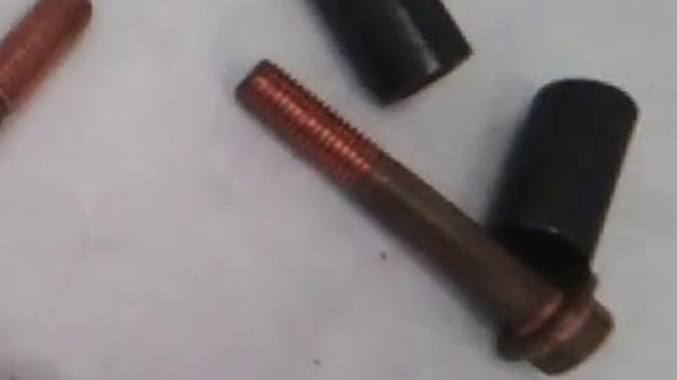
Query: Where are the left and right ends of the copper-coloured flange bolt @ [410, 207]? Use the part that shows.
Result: [249, 73] and [589, 356]
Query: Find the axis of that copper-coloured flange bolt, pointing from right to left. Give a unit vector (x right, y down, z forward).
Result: (-0.75, -0.66, -0.07)
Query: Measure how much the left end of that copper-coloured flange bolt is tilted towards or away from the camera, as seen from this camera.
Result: Towards the camera by 8°
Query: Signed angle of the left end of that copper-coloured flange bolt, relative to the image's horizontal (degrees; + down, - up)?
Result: -40
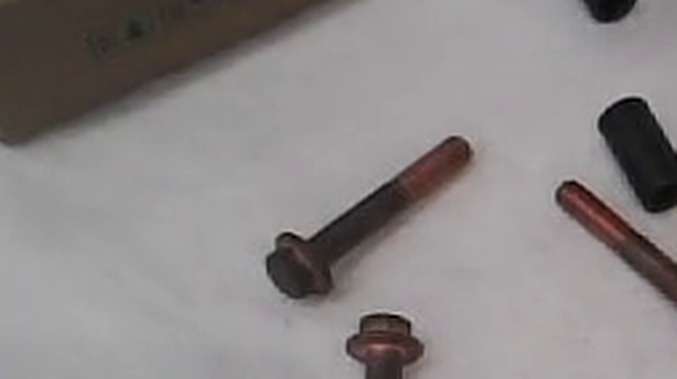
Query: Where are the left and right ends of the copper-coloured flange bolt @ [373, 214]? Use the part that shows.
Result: [273, 284] and [470, 145]
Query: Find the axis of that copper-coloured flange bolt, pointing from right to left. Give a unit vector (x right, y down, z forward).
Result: (-0.72, 0.51, -0.48)
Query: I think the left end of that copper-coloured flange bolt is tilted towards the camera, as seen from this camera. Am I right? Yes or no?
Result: Yes
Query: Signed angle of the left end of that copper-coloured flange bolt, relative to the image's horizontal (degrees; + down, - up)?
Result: 35
